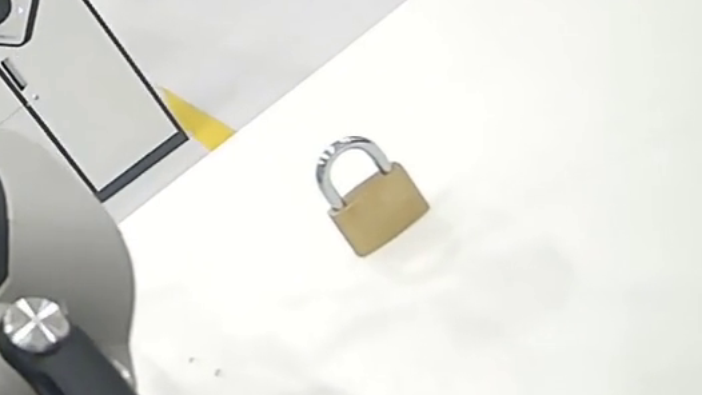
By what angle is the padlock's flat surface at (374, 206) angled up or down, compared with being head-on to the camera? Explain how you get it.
Normal (right, down, forward): x=0.34, y=0.20, z=-0.92
Result: 13° down
